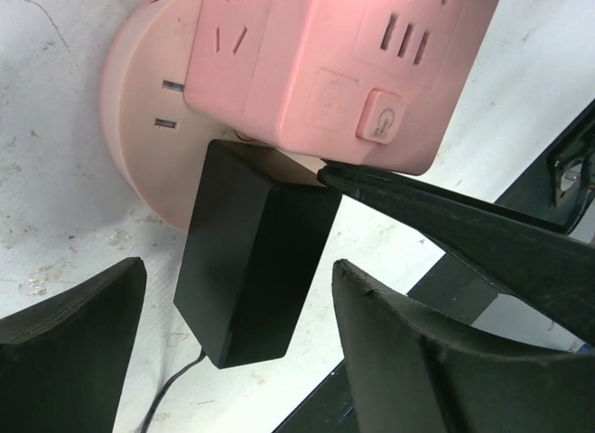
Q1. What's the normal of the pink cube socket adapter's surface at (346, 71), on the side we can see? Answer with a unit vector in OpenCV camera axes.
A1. (0.55, 0.40, -0.74)

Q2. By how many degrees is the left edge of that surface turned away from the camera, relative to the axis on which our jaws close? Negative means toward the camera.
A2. -28

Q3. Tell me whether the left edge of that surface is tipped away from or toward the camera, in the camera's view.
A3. Toward

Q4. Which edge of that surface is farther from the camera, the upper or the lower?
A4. Lower

